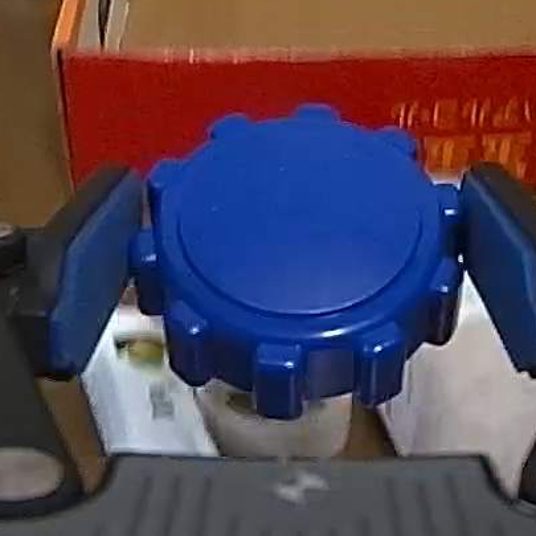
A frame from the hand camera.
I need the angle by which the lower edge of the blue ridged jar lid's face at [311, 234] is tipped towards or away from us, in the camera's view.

towards by 36 degrees

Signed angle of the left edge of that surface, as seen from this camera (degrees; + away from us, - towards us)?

0

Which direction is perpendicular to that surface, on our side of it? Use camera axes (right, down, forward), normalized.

(-0.03, -0.56, -0.83)

